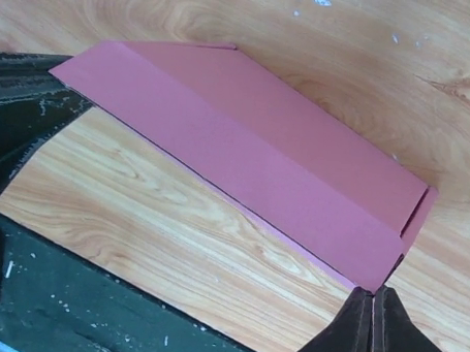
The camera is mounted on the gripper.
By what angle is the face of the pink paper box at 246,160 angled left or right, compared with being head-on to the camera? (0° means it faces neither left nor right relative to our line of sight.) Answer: Right by 3 degrees
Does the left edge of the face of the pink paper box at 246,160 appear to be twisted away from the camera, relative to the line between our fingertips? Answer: No
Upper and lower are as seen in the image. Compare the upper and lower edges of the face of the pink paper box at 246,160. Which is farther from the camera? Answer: Upper
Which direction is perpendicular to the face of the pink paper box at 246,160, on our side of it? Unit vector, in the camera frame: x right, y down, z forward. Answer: x=0.02, y=-0.54, z=-0.84
